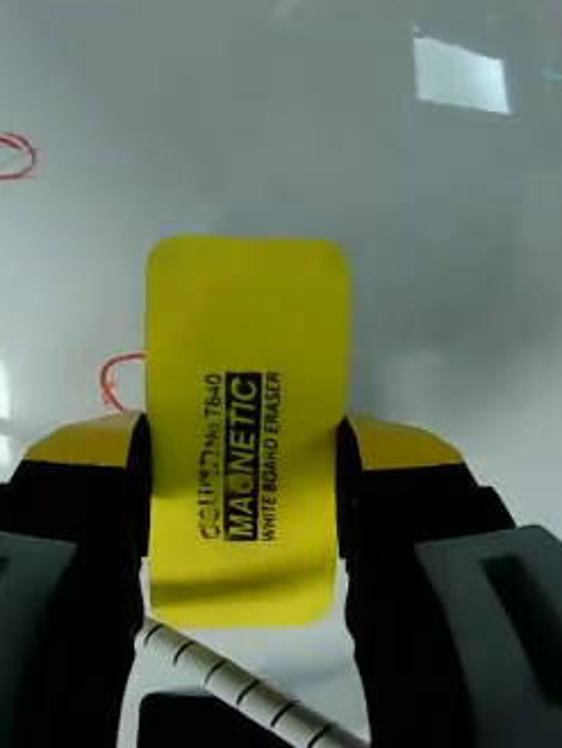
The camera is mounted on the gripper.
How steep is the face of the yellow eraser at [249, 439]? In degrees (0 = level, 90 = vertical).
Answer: 6 deg.
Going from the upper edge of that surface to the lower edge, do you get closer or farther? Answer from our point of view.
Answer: Farther.
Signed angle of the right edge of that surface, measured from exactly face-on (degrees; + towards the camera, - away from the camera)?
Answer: -2
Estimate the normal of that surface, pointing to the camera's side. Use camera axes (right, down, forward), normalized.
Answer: [0.11, 0.13, -0.99]
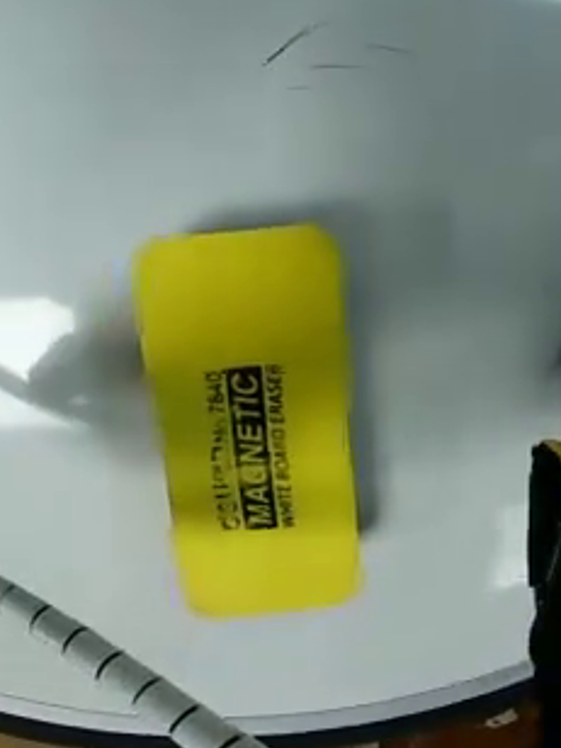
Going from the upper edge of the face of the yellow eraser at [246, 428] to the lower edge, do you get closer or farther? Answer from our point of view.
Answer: Farther.
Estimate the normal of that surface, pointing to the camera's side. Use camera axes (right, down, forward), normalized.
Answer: [0.04, 0.25, -0.97]
